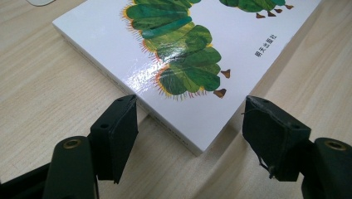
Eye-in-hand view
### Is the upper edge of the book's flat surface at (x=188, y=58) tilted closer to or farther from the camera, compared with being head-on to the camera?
Farther from the camera.

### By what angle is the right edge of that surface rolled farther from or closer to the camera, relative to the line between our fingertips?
Farther from the camera by 3°.

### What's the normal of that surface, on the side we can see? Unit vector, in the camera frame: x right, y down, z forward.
(0.06, -0.42, -0.91)

